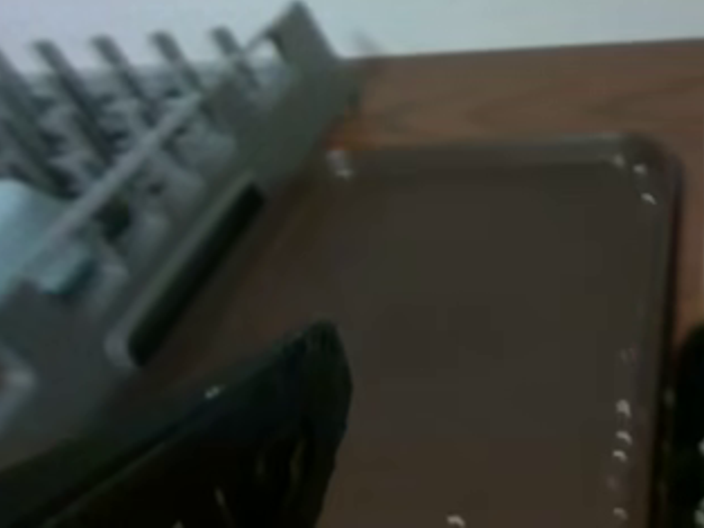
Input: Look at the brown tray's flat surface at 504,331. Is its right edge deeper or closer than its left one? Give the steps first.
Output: Normal (right, down, forward): (-0.38, -0.68, -0.63)
Result: Closer
